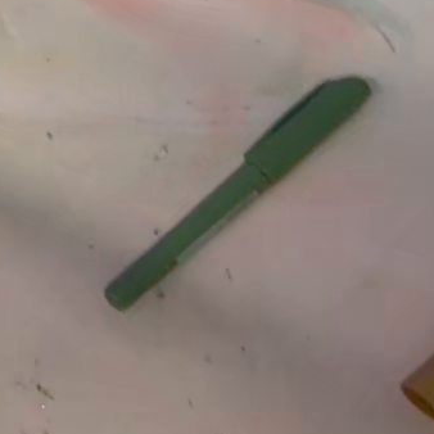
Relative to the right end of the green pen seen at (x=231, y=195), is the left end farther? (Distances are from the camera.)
No

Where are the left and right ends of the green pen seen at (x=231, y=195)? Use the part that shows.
(x=111, y=305) and (x=361, y=76)

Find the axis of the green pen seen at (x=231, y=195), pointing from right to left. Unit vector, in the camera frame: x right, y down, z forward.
x=-0.67, y=0.66, z=-0.34

